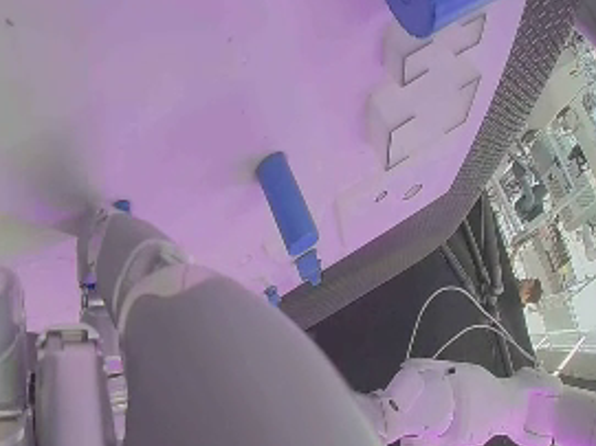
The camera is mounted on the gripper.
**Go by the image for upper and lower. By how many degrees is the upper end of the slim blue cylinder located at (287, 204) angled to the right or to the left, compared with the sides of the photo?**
Left by 22°.

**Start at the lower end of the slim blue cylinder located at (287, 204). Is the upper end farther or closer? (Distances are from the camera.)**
Farther.

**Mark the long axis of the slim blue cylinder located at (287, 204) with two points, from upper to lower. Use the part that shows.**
(267, 156) and (306, 253)

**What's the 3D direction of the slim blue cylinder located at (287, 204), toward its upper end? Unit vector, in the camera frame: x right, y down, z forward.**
(-0.40, -0.83, 0.39)

